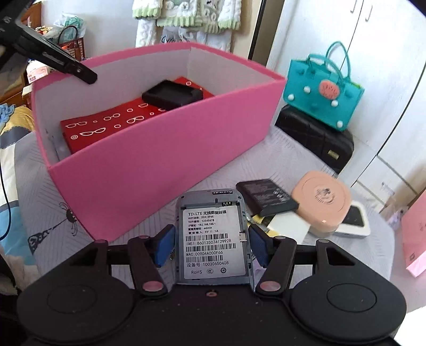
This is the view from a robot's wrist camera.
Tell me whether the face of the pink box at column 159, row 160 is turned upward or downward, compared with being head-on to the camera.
down
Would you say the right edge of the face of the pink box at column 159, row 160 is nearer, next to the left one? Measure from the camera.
nope
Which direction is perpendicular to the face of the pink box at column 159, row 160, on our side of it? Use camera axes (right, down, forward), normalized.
(0.70, 0.60, -0.39)
